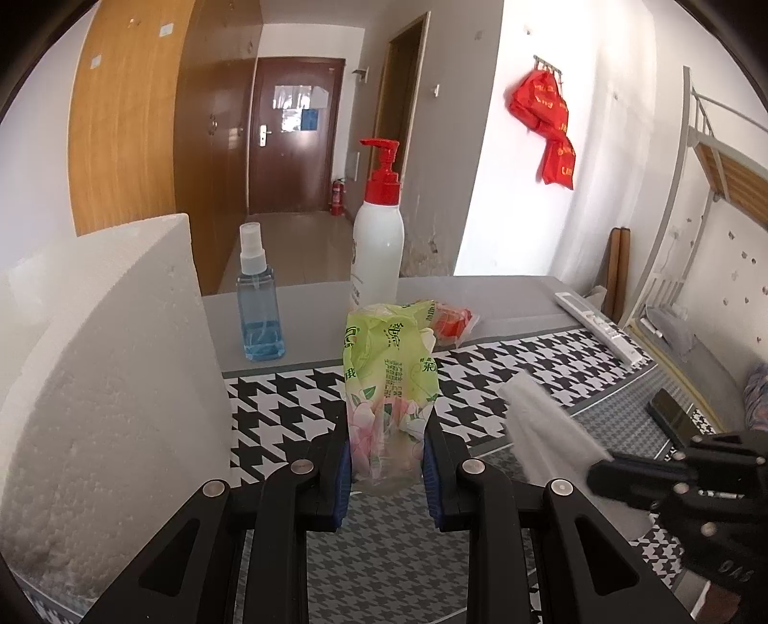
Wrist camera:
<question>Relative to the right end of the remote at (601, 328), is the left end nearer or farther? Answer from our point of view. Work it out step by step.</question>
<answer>Ends: left (557, 289); right (642, 370)
Axis, right to left (right, down, forward): (-0.26, -0.55, 0.80)
Result: farther</answer>
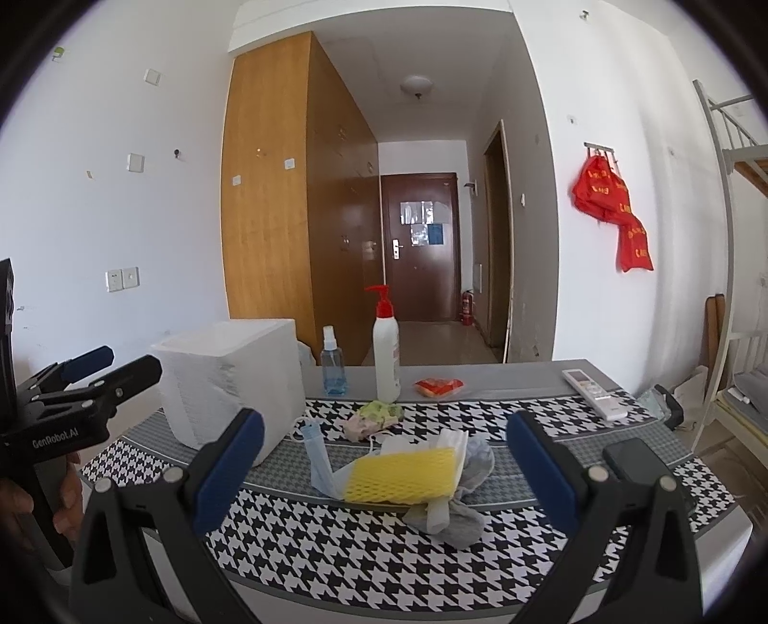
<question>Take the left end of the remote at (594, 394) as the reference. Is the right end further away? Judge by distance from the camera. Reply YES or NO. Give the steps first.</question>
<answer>Ends: right (621, 422); left (565, 367)
Axis, left to right (right, down, forward): (-0.10, 0.21, -0.97)
Result: NO</answer>
